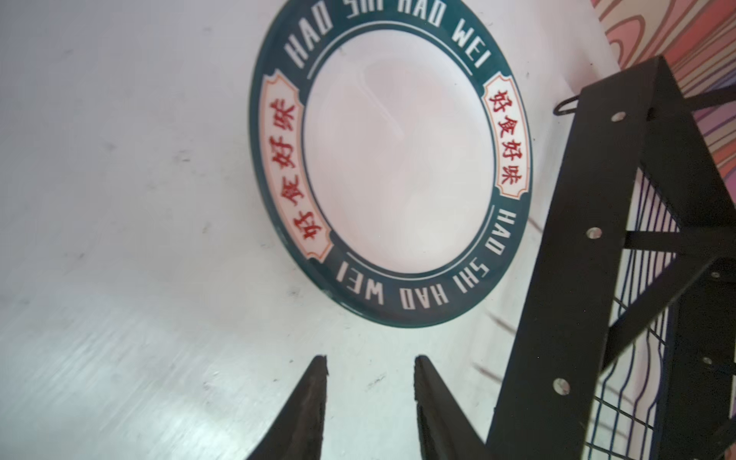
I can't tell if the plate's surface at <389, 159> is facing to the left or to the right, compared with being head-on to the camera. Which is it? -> To the right
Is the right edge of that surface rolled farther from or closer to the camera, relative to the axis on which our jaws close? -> Farther from the camera
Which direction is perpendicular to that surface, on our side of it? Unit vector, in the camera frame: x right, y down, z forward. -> [0.43, -0.02, -0.90]
